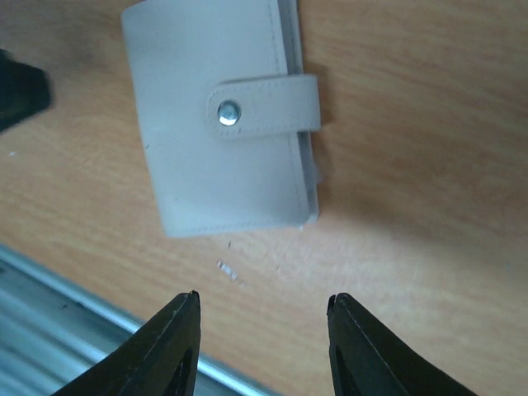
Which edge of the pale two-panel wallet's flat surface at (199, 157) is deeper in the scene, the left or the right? left
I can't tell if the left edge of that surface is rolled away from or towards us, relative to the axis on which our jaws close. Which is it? away
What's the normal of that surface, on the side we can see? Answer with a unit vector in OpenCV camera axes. x=-0.23, y=0.24, z=-0.95
